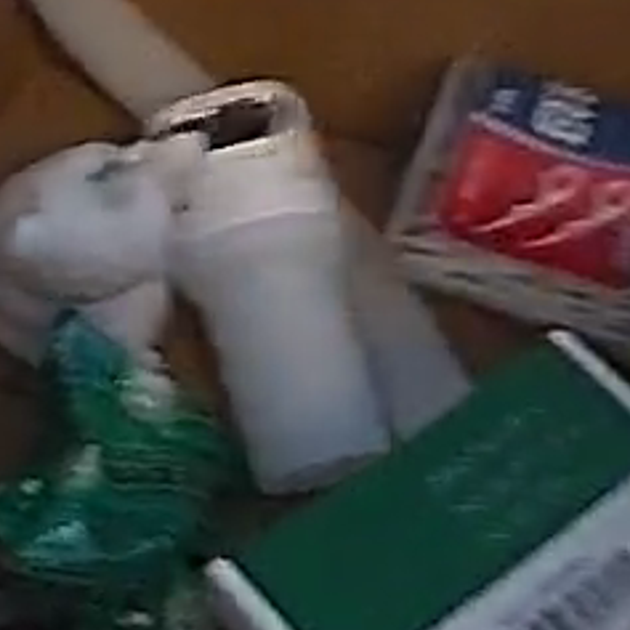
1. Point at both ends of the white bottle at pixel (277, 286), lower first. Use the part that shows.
(326, 484) and (229, 86)
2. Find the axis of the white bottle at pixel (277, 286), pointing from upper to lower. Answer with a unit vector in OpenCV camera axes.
[0.22, 0.91, -0.34]
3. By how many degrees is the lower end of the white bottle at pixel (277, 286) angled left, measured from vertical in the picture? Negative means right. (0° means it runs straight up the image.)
-14
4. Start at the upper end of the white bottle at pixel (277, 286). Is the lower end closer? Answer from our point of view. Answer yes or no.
yes
